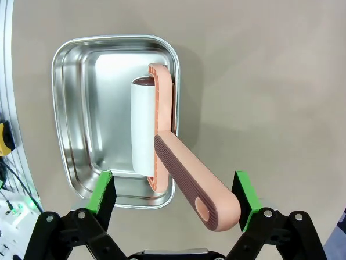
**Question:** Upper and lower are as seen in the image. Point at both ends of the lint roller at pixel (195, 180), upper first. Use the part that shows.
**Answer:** (158, 133) and (233, 226)

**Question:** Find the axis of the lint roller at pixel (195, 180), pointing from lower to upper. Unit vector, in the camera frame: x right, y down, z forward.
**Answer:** (-0.34, -0.35, 0.87)

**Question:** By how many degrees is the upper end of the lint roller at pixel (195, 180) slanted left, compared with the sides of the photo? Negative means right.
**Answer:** 39

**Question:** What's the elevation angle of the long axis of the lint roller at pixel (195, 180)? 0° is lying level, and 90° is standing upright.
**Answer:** 68°.

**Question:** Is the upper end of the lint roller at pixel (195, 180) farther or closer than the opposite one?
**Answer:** Farther.

